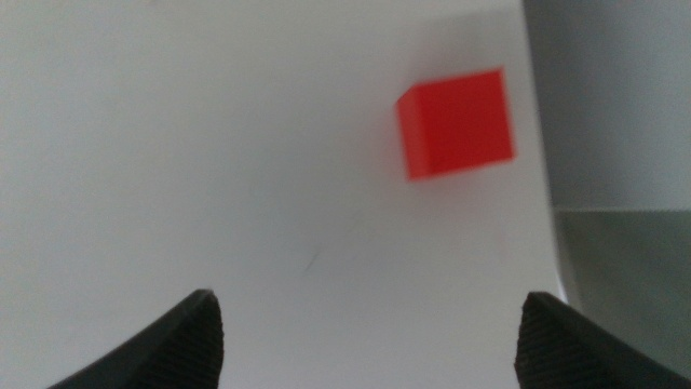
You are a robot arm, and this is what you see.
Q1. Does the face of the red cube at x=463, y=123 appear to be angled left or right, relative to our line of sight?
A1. right

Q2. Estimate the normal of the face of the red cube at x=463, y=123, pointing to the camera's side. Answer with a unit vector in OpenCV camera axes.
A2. x=0.11, y=0.02, z=-0.99

